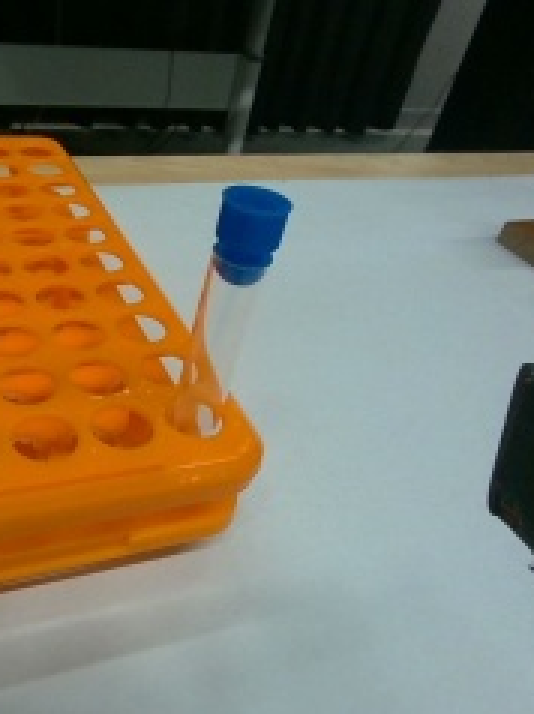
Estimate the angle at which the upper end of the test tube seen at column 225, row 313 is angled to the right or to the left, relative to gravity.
to the right by 2°
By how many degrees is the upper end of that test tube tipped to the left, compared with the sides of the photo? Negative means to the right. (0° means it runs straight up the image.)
-18
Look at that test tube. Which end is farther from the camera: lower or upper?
the lower end
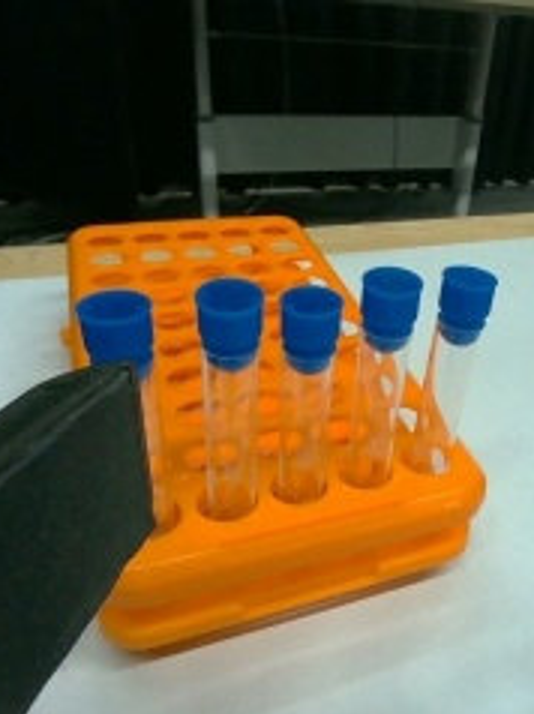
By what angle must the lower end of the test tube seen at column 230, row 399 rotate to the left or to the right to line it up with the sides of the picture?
0°
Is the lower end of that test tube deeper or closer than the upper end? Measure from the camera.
deeper
